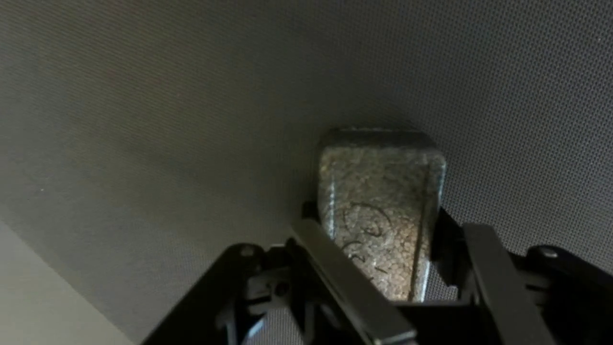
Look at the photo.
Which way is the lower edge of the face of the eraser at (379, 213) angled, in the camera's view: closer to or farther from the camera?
Farther.
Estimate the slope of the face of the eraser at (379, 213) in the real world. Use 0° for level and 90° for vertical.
6°.
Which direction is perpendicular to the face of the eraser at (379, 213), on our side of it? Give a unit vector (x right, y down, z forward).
[-0.07, 0.35, -0.93]
